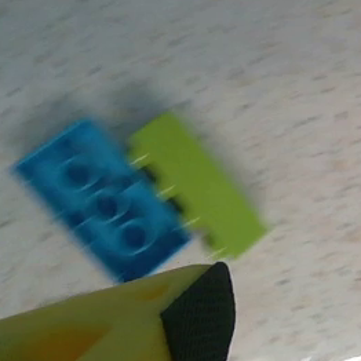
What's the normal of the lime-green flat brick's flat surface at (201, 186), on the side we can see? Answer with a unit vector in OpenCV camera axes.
(0.00, 0.03, -1.00)
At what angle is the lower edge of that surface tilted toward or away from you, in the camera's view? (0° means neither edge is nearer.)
2° away
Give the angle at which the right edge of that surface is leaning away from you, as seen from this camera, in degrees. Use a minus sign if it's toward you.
2
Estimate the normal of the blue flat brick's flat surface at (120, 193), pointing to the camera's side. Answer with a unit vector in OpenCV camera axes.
(-0.04, 0.04, -1.00)
